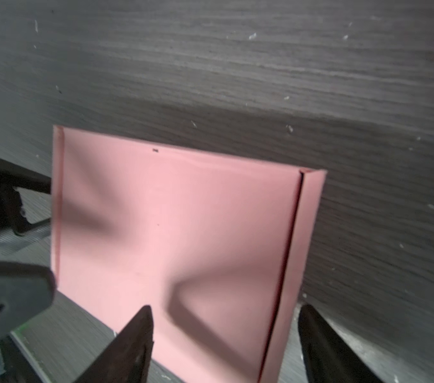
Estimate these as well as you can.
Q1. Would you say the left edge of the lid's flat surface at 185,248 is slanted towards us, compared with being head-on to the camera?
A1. No

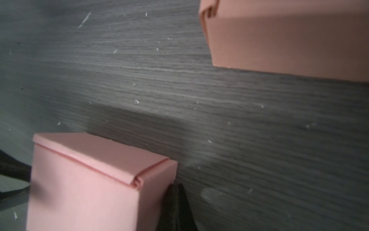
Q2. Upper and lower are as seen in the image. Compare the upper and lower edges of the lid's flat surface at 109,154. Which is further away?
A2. Upper

